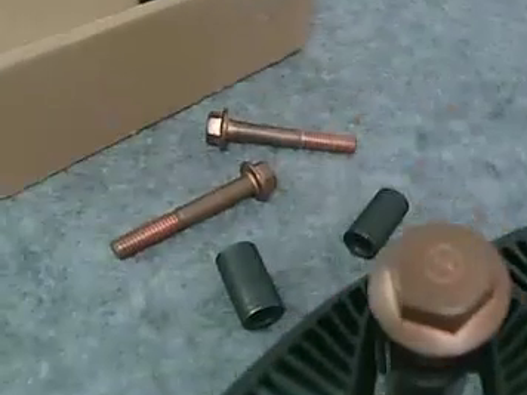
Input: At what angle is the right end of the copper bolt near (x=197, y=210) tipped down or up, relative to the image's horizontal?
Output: 27° up
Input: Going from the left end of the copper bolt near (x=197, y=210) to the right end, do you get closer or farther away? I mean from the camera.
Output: farther away
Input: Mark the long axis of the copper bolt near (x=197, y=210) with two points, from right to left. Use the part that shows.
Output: (x=273, y=172) and (x=114, y=252)
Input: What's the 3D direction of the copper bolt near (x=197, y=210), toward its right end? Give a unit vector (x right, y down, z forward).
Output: [0.82, -0.45, 0.34]
